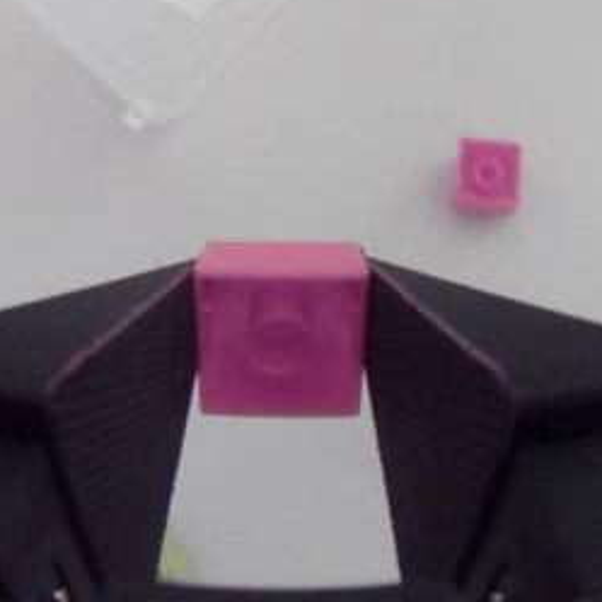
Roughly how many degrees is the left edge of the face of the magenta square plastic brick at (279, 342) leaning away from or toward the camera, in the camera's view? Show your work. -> Normal (right, down, forward): x=-0.01, y=0.35, z=-0.94
Result: 3° away from the camera
